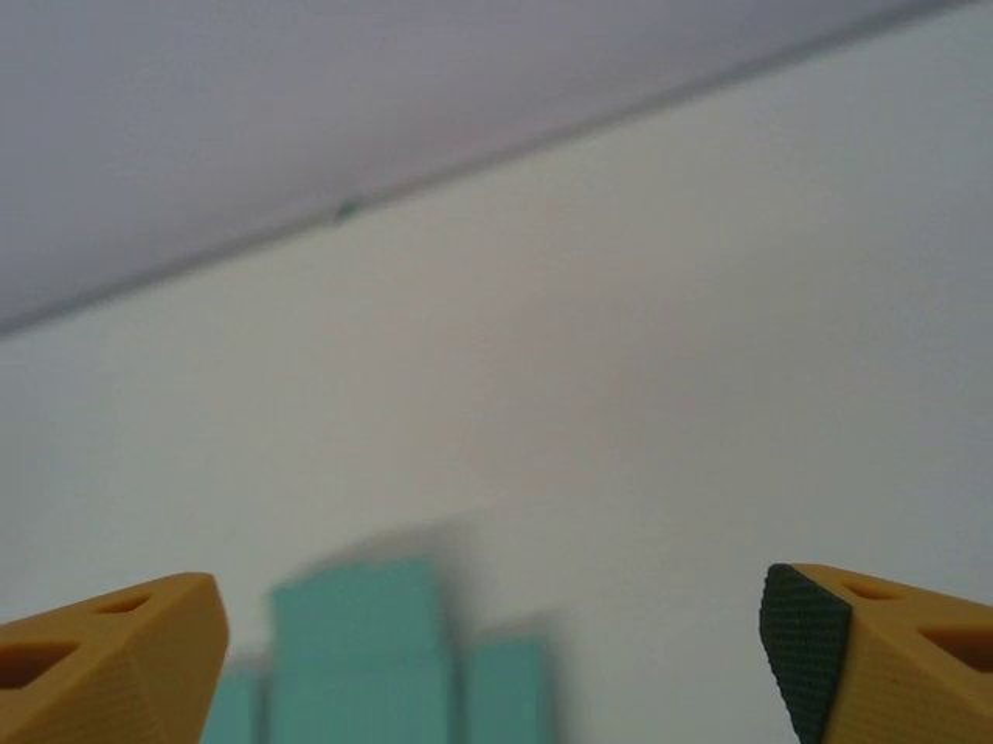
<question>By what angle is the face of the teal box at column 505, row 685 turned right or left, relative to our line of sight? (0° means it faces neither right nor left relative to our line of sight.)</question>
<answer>Left by 23 deg</answer>
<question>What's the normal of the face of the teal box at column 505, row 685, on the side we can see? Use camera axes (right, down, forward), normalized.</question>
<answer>x=-0.40, y=-0.49, z=-0.77</answer>
